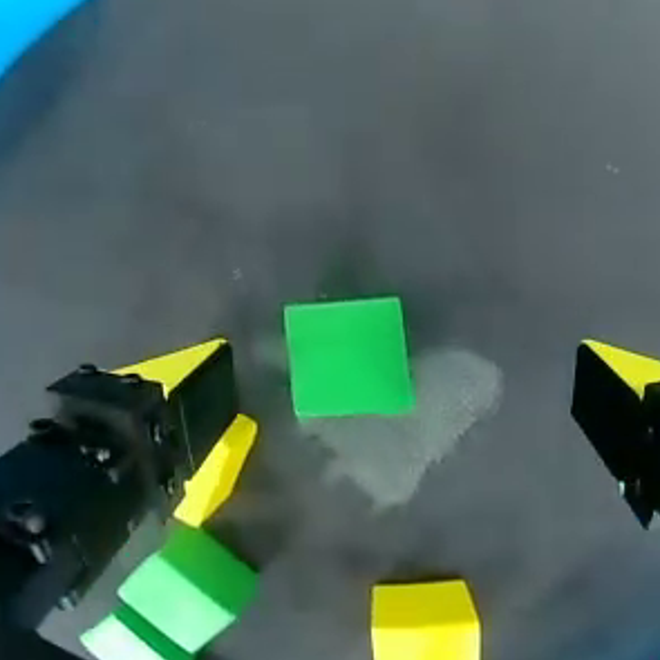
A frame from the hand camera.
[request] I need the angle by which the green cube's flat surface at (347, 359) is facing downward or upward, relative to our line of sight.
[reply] 3° down
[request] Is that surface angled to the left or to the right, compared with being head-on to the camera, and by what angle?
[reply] 5° left
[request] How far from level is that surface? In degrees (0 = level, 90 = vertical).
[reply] 2°
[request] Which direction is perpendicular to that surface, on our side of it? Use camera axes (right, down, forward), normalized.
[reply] x=-0.12, y=-0.01, z=-0.99
